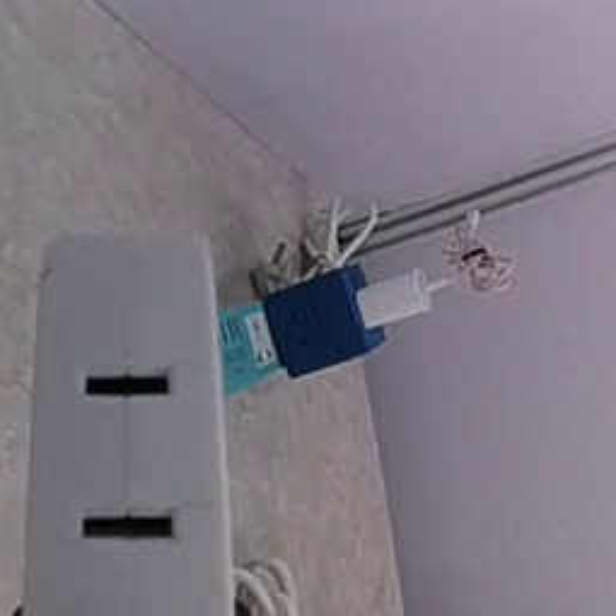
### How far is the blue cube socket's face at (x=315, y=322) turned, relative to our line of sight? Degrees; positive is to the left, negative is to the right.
14

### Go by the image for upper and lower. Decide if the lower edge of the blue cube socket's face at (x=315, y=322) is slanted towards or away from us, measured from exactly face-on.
away from us

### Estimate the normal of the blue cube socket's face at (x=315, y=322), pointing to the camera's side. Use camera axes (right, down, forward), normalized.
(-0.24, 0.16, -0.96)

